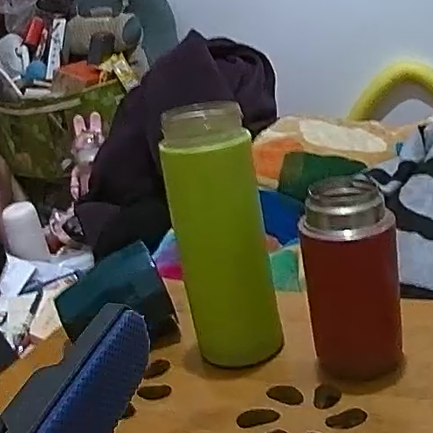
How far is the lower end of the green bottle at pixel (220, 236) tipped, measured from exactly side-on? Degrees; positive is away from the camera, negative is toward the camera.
23
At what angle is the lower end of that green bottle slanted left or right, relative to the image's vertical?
9° right
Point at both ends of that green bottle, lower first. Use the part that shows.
(245, 366) and (202, 104)
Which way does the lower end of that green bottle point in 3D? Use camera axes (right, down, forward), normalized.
x=0.14, y=0.93, z=0.33
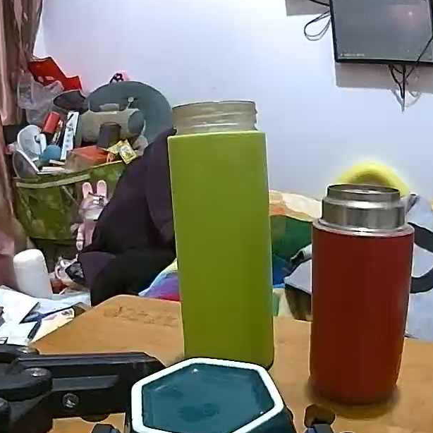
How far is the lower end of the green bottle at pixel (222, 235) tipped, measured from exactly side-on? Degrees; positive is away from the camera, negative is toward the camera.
15
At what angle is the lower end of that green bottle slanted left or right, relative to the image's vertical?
3° right
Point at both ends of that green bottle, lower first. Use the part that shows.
(228, 368) and (214, 102)
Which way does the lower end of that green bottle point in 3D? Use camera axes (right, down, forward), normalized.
x=0.05, y=0.98, z=0.19
